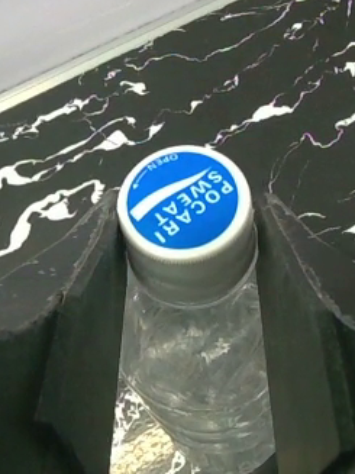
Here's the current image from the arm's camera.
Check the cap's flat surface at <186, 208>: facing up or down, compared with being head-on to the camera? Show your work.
Normal (right, down, forward): (-0.12, -0.41, -0.91)
Result: up

